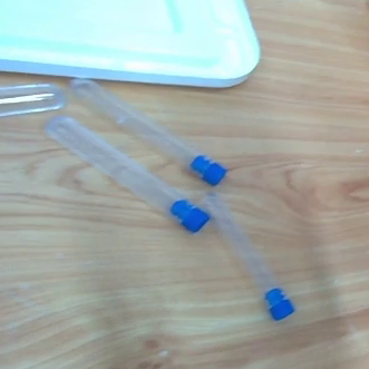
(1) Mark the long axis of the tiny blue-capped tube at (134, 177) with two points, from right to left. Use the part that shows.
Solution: (204, 224) and (50, 120)
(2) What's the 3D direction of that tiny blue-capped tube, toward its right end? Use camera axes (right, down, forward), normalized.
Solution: (0.77, 0.60, -0.21)
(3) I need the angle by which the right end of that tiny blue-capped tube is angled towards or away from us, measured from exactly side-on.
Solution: 16° towards
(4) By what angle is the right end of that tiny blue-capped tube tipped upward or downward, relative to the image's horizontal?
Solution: 34° down
